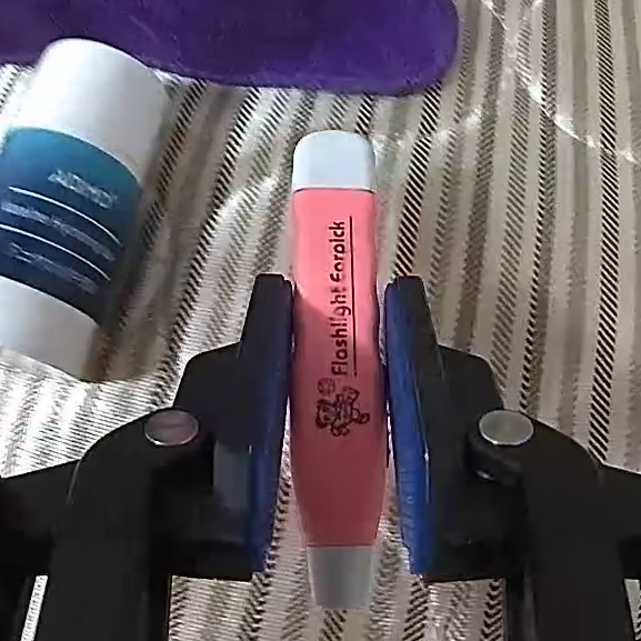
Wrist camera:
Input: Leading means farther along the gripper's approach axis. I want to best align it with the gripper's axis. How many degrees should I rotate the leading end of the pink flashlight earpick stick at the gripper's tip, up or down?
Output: Turn it 45° down
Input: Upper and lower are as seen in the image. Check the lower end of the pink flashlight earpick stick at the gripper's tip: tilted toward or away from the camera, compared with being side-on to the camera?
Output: Toward the camera
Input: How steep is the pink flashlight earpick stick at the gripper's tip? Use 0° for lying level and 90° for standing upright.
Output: 4°
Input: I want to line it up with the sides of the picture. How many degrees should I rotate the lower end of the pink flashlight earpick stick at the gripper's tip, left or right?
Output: Turn it 1° left
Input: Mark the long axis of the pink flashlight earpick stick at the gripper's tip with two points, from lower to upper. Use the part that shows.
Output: (342, 609) and (330, 132)
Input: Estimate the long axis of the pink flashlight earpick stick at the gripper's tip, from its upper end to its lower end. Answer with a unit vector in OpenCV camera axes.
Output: [0.01, 0.97, -0.23]
